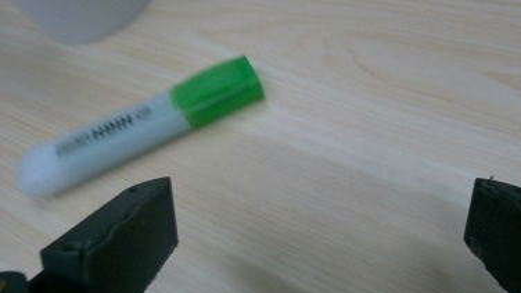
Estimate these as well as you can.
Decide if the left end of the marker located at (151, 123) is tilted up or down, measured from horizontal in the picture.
Down
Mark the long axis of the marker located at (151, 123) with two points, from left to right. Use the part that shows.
(17, 185) and (256, 74)
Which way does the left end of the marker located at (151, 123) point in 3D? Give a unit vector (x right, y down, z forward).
(-0.90, 0.44, -0.02)
